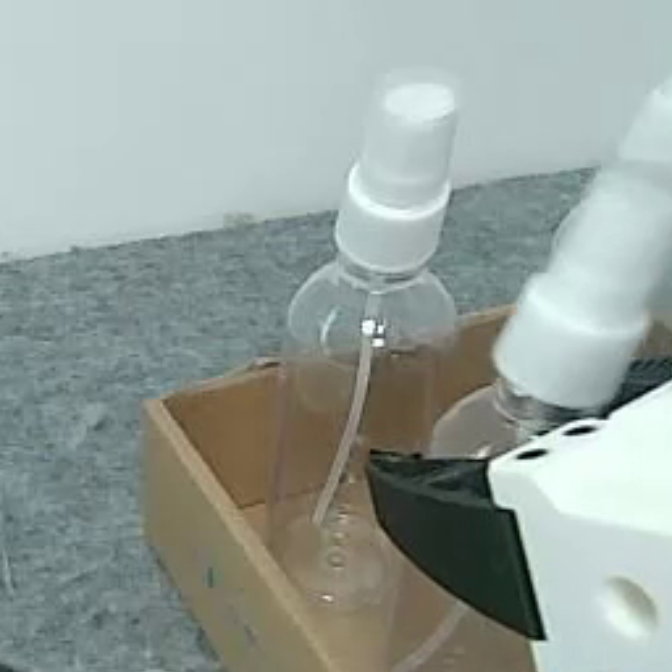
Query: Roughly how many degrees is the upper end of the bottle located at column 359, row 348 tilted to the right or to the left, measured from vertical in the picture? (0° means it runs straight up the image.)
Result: 13 degrees right.
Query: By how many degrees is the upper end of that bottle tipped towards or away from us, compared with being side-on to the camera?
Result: 40 degrees towards.
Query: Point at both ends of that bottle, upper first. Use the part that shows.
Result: column 424, row 77 and column 299, row 600
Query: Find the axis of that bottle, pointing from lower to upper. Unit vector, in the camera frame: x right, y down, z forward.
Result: [0.15, -0.77, -0.62]
